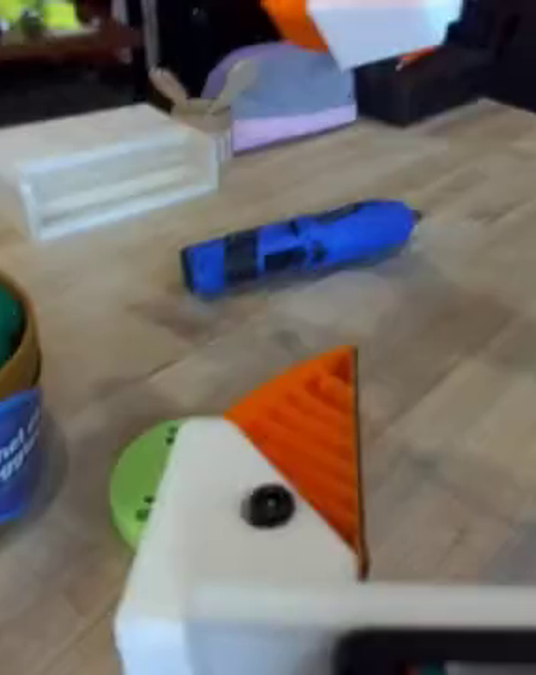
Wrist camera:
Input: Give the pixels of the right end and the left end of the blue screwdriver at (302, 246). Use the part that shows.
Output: (419, 218) and (183, 275)
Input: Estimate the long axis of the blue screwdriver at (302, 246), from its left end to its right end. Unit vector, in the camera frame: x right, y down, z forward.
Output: x=0.90, y=-0.27, z=0.34
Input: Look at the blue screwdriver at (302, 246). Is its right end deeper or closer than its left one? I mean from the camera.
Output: Deeper.
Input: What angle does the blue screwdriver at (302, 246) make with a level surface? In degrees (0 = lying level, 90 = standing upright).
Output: 3°.
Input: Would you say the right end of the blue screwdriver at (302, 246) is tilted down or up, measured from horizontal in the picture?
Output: Up.
